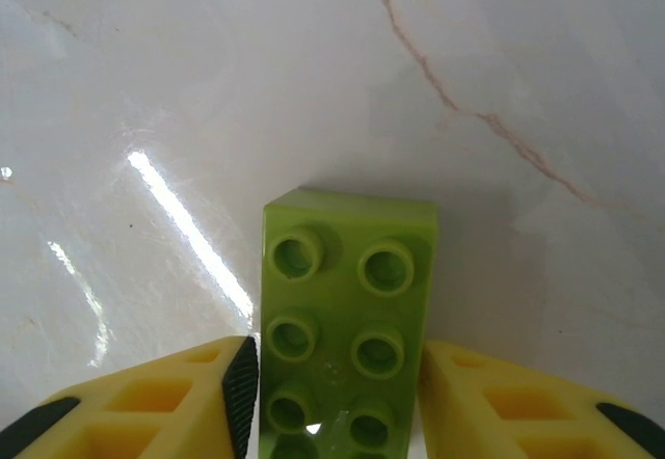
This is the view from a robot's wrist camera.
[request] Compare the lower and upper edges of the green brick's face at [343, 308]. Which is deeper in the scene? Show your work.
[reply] Normal (right, down, forward): x=-0.17, y=0.27, z=-0.95
Result: lower
